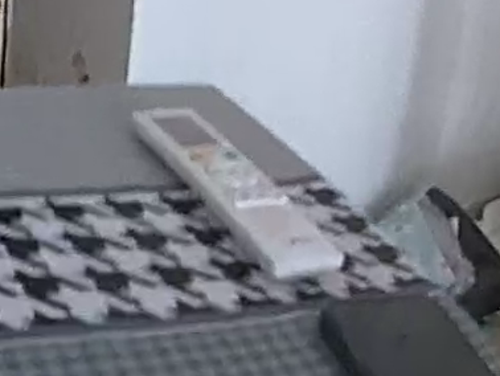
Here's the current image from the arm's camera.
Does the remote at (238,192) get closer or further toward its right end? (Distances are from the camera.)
Closer.
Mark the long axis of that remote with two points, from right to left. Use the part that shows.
(329,286) and (142,102)
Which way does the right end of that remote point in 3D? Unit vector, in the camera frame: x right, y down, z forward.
x=0.51, y=0.45, z=-0.73
